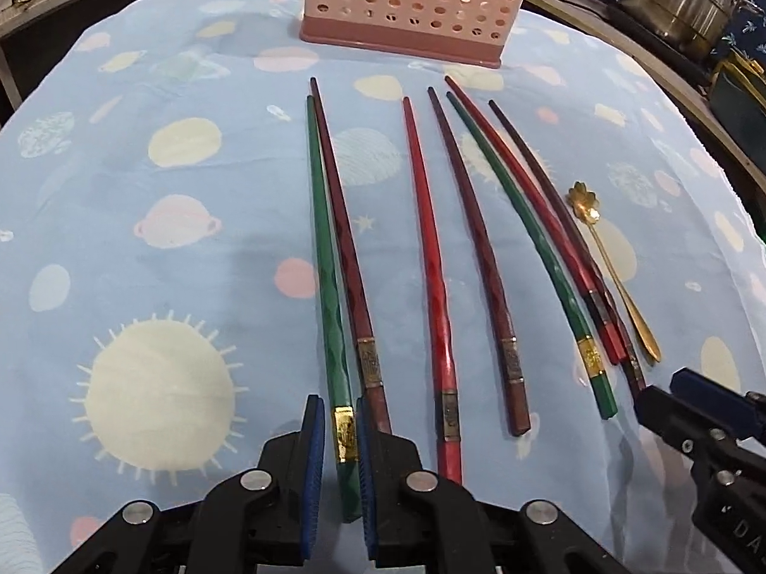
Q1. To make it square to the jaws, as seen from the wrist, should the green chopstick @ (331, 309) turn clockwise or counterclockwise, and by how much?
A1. turn it clockwise by 8°

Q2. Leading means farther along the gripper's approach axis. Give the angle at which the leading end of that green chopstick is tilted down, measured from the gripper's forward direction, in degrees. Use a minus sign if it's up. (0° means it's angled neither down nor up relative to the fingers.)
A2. -46

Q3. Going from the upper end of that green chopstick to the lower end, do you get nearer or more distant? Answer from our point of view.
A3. nearer

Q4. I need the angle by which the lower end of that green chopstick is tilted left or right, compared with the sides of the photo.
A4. right by 6°

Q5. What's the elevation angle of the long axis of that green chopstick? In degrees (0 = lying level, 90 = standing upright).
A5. 1°

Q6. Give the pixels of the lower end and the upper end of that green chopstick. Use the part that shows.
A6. (353, 522) and (310, 95)

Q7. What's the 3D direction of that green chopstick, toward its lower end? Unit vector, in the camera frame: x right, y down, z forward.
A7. (0.15, 0.85, -0.50)

